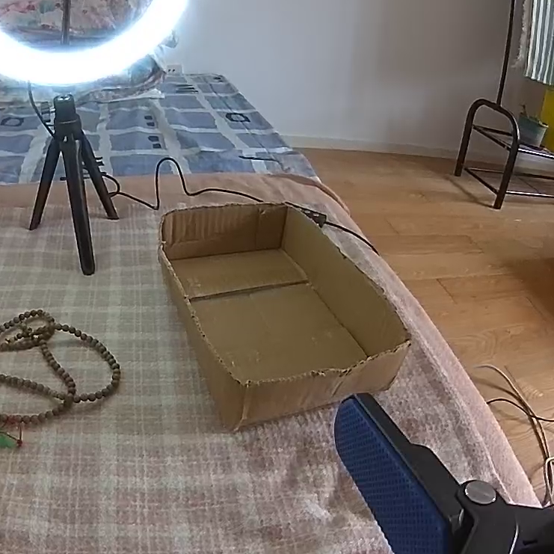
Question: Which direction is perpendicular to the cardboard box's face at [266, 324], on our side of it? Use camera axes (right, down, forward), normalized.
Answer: [0.14, -0.82, -0.55]

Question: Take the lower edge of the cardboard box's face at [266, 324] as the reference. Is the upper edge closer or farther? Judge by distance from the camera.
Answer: Farther.

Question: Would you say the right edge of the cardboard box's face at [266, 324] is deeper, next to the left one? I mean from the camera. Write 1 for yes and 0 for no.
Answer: 1

